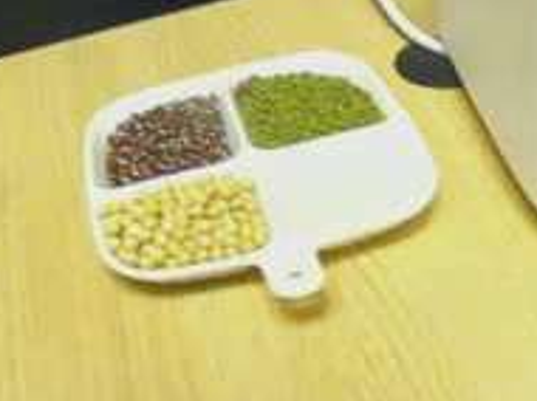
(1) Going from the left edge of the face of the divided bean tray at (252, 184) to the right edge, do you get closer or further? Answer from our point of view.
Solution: Closer.
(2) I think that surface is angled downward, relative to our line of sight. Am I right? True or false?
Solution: False.
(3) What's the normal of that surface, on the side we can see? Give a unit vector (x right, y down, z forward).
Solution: x=-0.11, y=-0.76, z=-0.65
